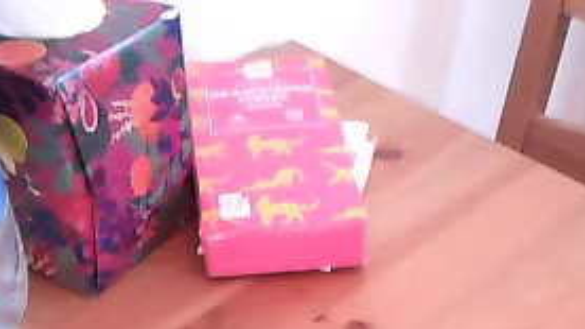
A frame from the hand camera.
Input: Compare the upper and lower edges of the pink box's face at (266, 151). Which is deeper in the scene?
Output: upper
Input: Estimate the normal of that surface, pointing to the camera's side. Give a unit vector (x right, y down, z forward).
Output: x=-0.01, y=-0.84, z=-0.54
